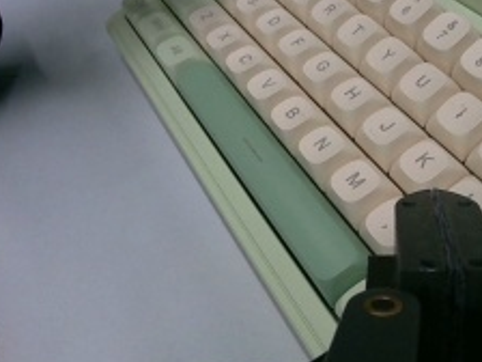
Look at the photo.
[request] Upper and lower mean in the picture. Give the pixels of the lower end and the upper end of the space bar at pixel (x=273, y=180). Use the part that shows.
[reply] (x=356, y=285) and (x=182, y=63)
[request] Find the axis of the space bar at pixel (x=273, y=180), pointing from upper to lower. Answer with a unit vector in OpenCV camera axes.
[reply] x=0.42, y=0.60, z=-0.68
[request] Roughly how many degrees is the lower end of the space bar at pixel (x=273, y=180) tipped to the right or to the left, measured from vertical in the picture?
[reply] Right by 38°
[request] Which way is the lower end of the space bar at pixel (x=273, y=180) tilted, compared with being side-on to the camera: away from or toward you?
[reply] Toward
